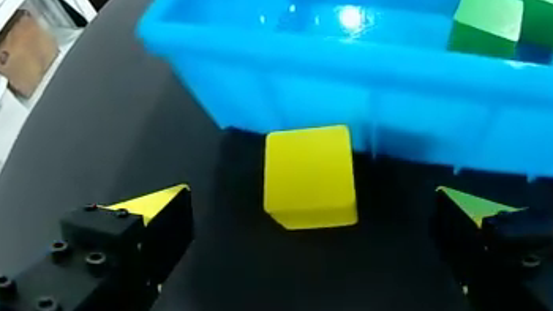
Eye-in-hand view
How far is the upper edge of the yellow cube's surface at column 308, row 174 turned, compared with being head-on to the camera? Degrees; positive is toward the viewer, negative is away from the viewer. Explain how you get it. Normal (right, down, forward): [-0.23, -0.22, -0.95]
Result: -10
